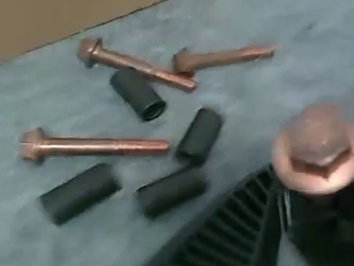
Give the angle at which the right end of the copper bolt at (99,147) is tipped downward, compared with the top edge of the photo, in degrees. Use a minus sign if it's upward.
1
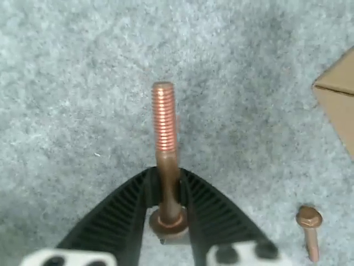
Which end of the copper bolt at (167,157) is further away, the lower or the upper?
The lower end
